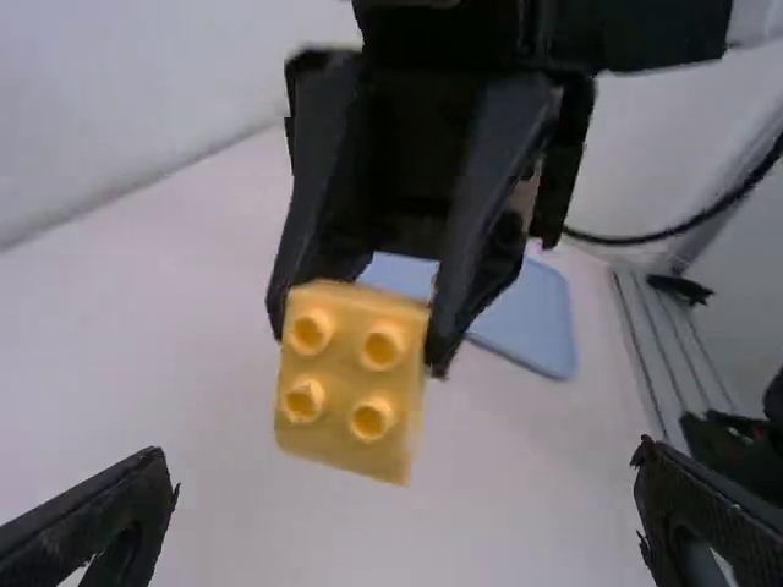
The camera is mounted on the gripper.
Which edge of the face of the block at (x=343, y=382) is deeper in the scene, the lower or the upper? lower
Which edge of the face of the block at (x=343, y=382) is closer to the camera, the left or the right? right
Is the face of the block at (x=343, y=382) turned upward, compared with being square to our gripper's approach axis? yep
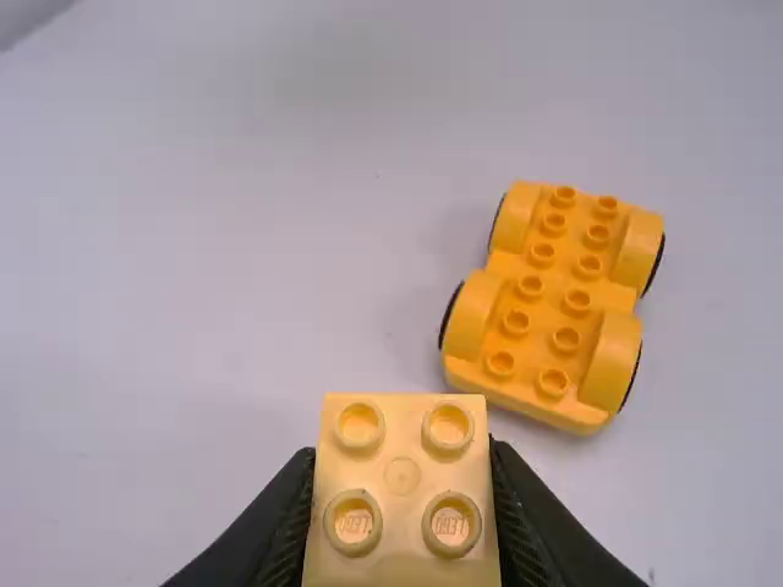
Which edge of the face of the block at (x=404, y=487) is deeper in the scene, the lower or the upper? upper
